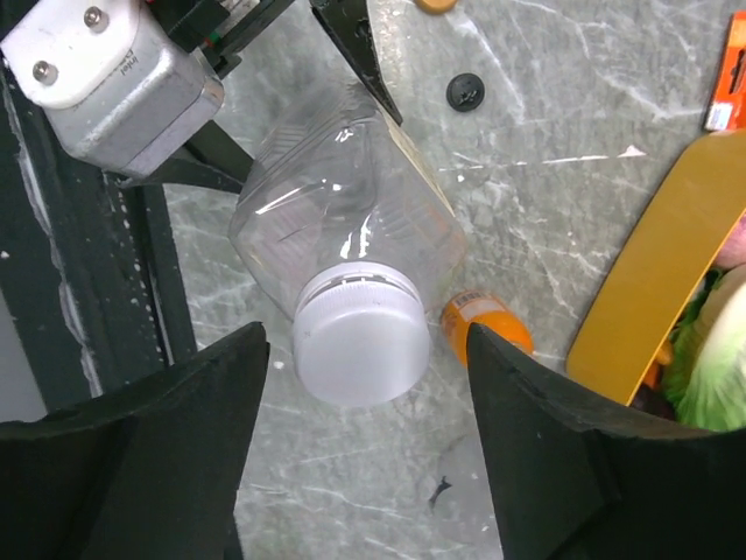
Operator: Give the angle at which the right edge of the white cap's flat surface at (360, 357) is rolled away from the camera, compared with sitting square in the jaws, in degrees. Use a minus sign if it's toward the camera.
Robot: 6
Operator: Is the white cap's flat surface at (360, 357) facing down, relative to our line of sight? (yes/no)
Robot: Yes.
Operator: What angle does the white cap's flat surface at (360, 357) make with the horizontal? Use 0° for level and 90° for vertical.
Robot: 10°.
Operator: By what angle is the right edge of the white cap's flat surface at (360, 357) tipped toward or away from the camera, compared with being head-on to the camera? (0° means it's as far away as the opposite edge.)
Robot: Away from the camera by 5°.
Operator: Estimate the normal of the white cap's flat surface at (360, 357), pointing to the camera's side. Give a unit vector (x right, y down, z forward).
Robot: x=0.08, y=0.48, z=-0.88
